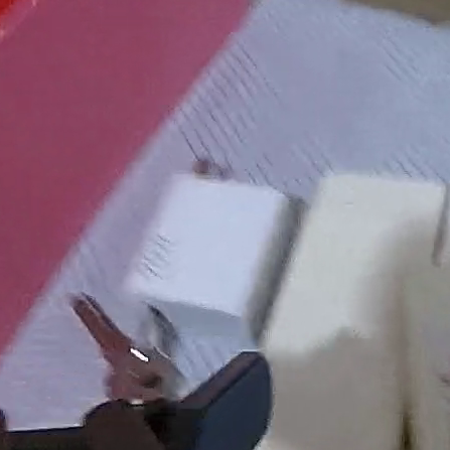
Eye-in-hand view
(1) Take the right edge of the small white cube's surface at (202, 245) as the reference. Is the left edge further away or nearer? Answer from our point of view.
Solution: further away
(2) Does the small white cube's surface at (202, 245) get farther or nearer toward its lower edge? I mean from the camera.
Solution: nearer
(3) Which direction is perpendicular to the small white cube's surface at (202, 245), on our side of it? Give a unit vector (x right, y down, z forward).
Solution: x=-0.11, y=-0.61, z=-0.78
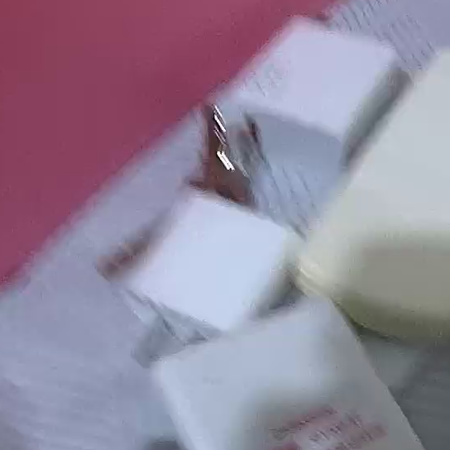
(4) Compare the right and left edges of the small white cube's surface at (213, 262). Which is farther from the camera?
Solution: left
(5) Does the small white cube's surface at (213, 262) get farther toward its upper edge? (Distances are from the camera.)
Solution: yep
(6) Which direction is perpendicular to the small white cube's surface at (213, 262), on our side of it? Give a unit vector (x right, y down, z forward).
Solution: x=-0.15, y=-0.58, z=-0.80
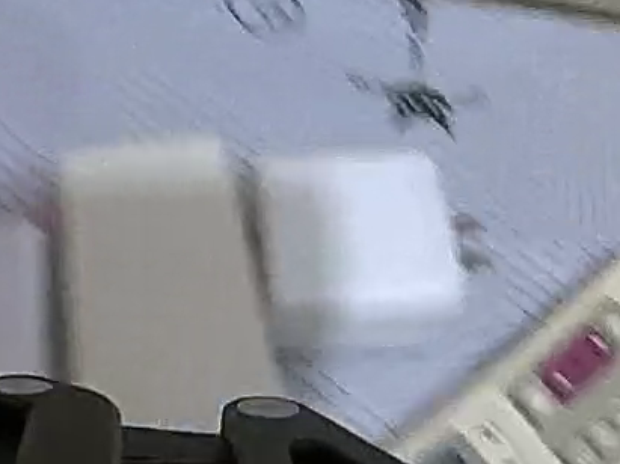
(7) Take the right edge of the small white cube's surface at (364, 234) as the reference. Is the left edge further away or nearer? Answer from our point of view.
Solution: nearer
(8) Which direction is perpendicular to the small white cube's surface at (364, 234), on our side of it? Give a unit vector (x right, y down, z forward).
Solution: x=0.16, y=-0.58, z=-0.80
